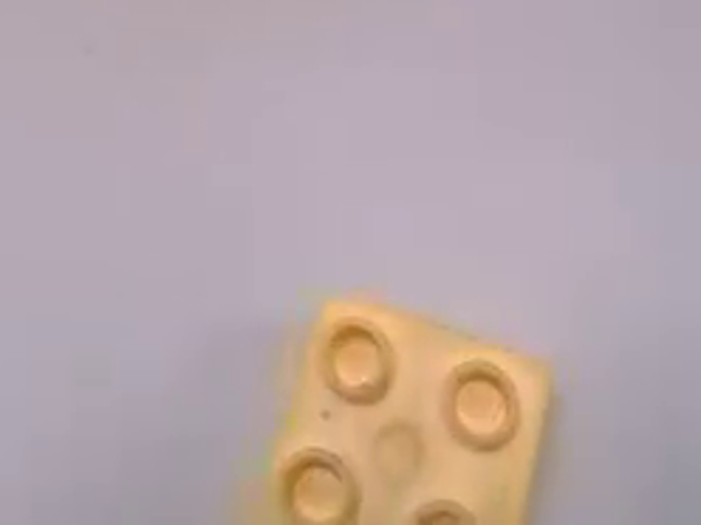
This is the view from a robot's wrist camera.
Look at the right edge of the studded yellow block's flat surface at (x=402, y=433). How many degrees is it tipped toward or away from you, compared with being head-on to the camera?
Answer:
toward by 4°
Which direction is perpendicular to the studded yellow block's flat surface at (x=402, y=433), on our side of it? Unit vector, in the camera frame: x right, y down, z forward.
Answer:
(-0.11, -0.25, -0.96)
